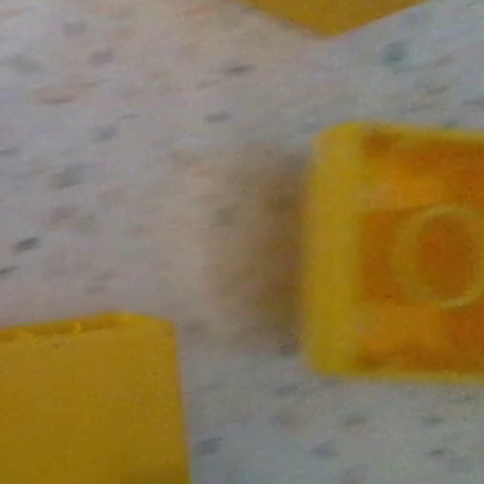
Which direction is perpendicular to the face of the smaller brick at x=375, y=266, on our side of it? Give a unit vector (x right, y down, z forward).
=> (0.54, 0.01, -0.84)
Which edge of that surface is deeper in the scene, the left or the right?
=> right
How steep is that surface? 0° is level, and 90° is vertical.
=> 2 deg
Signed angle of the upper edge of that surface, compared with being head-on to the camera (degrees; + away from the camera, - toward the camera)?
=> -3
